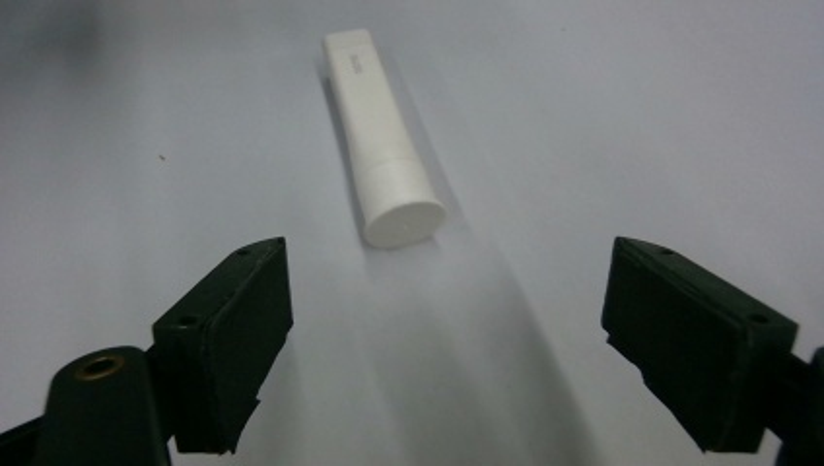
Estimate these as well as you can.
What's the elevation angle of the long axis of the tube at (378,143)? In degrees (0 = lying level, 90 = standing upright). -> 4 degrees.
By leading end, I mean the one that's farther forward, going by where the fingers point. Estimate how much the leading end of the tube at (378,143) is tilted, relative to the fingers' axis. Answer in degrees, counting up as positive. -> 41
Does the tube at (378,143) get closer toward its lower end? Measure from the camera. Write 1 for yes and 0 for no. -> 1
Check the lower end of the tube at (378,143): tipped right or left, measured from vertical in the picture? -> Right.
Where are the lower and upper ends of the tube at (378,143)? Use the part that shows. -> (410,245) and (342,30)
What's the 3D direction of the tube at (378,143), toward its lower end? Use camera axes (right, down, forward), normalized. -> [0.27, 0.83, -0.49]
